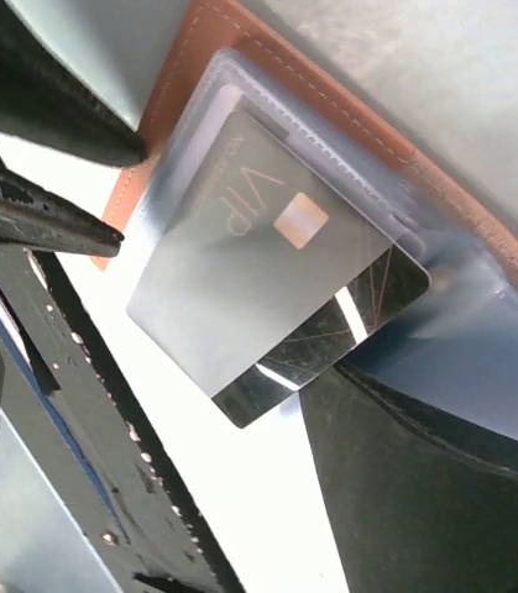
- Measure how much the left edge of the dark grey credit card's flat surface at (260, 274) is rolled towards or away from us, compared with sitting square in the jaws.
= 38 degrees away
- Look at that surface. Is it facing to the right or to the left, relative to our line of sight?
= left
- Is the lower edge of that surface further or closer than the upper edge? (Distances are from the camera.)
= further
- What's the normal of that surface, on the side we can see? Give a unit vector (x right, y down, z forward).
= [-0.48, 0.48, -0.73]
